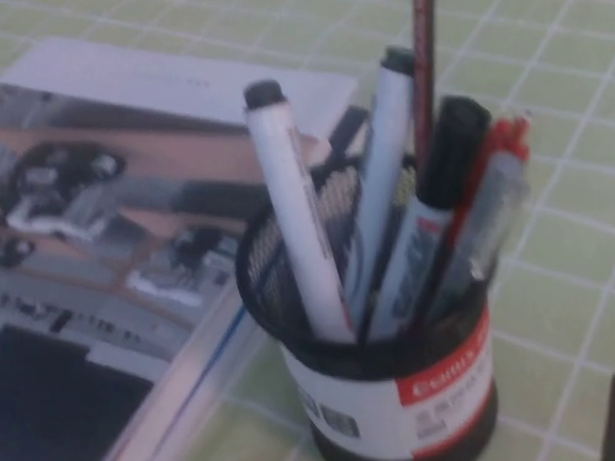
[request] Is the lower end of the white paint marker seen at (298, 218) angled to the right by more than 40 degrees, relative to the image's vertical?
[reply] nope
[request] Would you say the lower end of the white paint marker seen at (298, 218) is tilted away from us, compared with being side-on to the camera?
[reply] yep
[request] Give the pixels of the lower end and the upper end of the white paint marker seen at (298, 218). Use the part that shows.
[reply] (338, 346) and (257, 82)
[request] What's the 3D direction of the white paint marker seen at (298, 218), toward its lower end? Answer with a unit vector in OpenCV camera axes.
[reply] (0.27, 0.92, 0.29)
